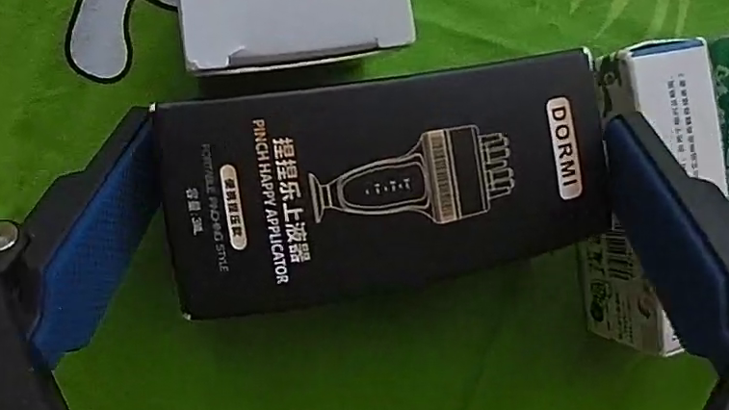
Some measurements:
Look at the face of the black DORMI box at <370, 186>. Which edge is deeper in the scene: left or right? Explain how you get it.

Normal (right, down, forward): [0.16, 0.10, -0.98]
Result: Right

